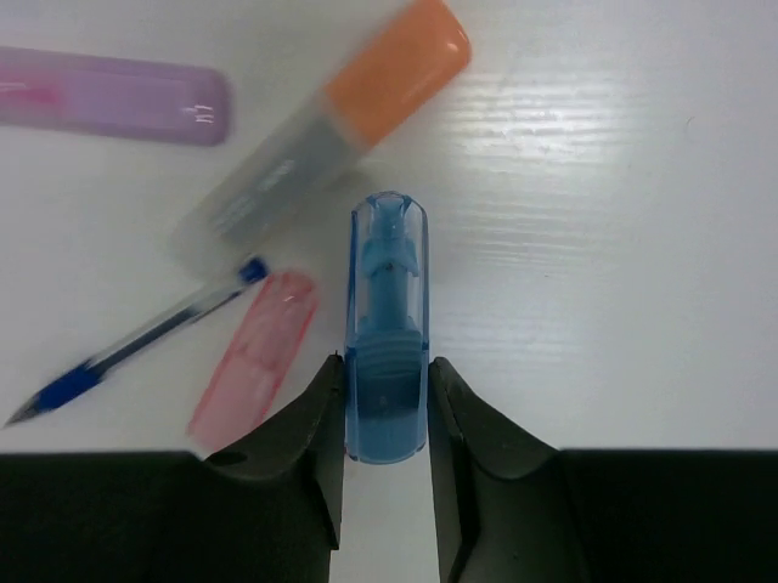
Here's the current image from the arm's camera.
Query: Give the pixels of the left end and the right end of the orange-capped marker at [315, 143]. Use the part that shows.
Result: [183, 260] and [456, 20]
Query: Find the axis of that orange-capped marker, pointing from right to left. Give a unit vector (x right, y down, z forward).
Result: (-0.77, 0.51, 0.38)
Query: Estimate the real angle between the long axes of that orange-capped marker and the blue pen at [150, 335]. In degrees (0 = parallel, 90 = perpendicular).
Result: 14 deg
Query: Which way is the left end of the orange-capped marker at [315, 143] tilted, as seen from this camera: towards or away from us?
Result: Away
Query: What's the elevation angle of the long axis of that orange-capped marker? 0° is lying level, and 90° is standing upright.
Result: 8 deg
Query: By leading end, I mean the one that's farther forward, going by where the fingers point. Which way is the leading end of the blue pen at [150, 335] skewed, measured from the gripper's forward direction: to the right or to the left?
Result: Right
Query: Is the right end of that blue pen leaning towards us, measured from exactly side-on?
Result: Yes
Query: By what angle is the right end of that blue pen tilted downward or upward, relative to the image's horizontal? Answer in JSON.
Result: {"direction": "up", "degrees": 31}
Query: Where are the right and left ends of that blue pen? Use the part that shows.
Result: [265, 265] and [4, 423]
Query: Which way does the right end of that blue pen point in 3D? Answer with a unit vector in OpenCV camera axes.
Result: (0.86, -0.49, -0.16)
